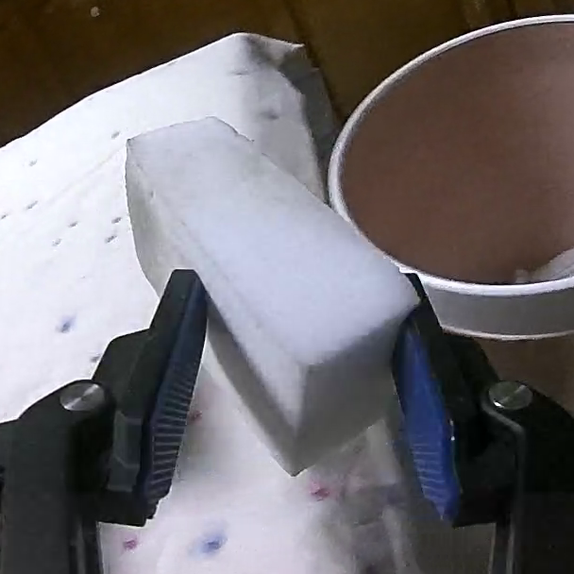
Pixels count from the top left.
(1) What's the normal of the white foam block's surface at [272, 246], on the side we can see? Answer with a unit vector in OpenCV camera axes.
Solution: [-0.11, -0.69, -0.71]
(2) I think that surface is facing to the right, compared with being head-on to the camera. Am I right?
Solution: no
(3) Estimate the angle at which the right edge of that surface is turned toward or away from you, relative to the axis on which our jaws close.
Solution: 6° toward
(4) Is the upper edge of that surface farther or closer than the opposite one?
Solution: farther
